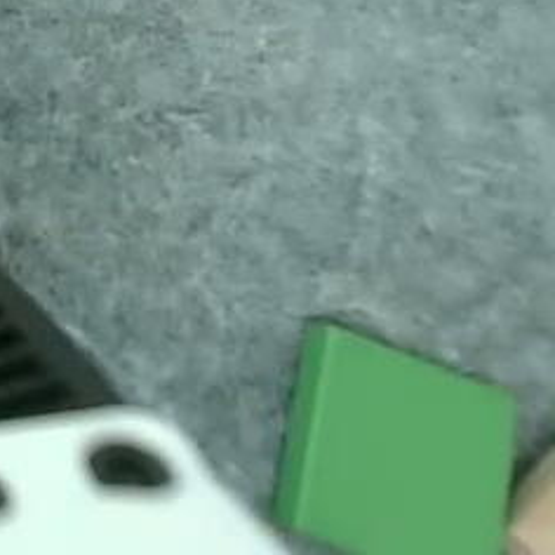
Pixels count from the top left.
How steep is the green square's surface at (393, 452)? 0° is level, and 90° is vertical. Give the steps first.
Normal (right, down, forward): (0.46, -0.16, -0.87)
Up: (0.47, -0.16, -0.87)
Result: 1°
